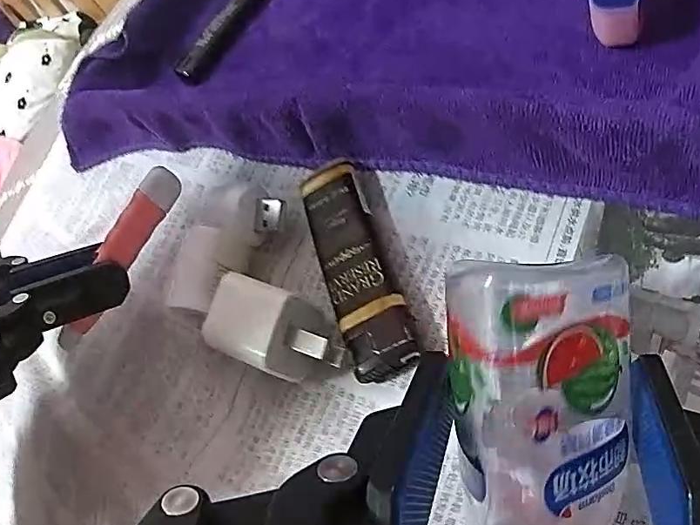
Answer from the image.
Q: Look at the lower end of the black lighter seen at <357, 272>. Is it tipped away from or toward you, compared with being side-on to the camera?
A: Toward.
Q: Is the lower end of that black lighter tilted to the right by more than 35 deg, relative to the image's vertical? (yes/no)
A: No.
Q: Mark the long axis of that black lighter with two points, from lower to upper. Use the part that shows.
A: <398, 374> and <321, 167>
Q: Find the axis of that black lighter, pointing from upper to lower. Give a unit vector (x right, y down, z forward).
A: x=0.29, y=0.79, z=-0.54
